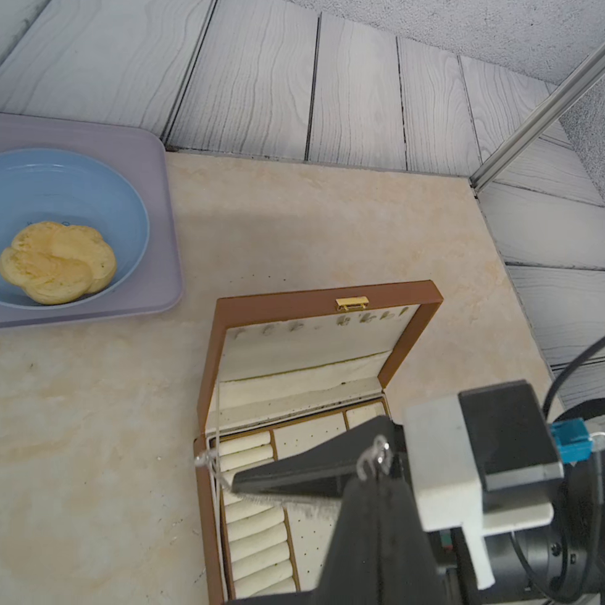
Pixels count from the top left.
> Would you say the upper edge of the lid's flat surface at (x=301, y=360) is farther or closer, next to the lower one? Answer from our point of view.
Closer.
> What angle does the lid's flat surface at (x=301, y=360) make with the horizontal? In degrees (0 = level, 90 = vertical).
71°.
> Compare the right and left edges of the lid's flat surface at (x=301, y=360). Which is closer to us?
Left.
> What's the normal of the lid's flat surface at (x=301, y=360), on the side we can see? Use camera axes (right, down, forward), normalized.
x=0.31, y=0.77, z=-0.56
